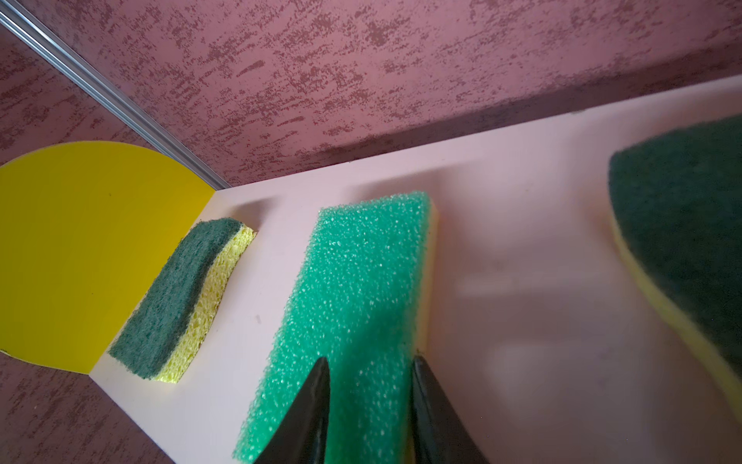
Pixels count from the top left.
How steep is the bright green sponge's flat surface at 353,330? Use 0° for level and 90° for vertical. 3 degrees
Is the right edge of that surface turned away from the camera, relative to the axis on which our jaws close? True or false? false
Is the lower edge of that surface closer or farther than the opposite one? closer
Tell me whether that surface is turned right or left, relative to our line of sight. left
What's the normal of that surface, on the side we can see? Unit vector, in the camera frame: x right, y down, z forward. (-0.40, -0.57, -0.72)
